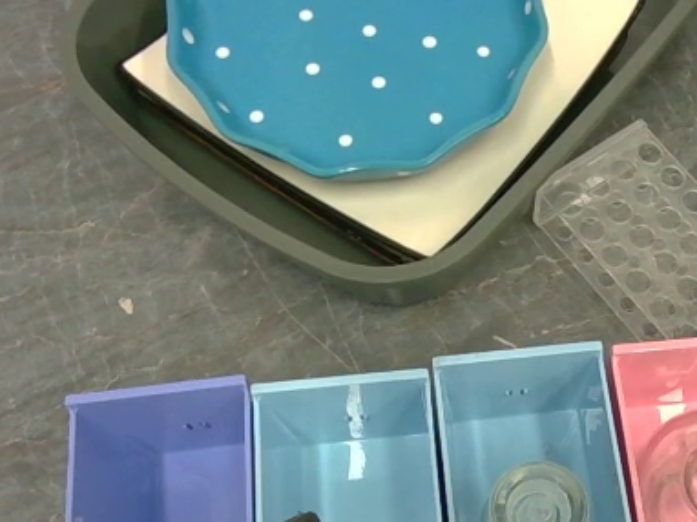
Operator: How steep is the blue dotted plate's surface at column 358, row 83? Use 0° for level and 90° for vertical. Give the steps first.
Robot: Normal (right, down, forward): [-0.17, -0.45, -0.87]
Up: [-0.18, -0.51, -0.84]
Result: 4°.
